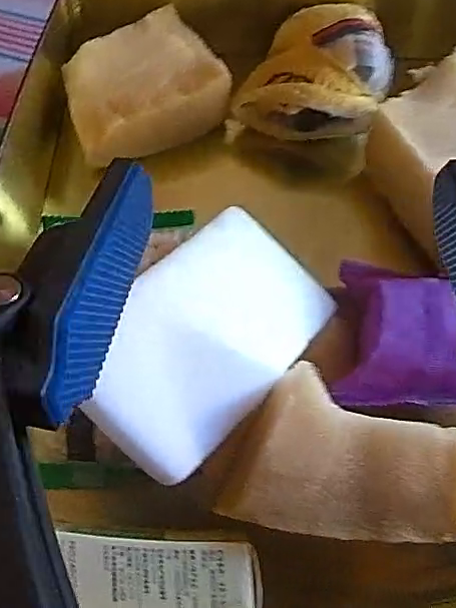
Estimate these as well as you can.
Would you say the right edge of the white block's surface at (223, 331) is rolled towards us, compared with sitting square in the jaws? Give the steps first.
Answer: Normal (right, down, forward): [0.39, -0.37, -0.84]
Line between the fingertips: [1.00, 0.02, -0.08]
Result: Nope.
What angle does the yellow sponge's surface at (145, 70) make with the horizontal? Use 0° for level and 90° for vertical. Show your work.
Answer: Normal (right, down, forward): [-0.03, -0.23, -0.97]
Up: [0.01, -0.34, -0.94]
Result: 7°.
